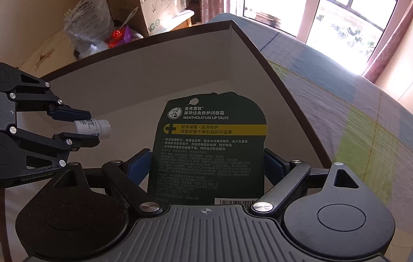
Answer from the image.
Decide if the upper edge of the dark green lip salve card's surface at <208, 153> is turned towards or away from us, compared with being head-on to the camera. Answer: away
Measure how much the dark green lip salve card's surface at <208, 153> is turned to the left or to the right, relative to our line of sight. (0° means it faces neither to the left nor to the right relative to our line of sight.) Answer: 5 degrees left
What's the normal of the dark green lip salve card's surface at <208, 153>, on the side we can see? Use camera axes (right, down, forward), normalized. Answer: [-0.10, -0.40, -0.91]
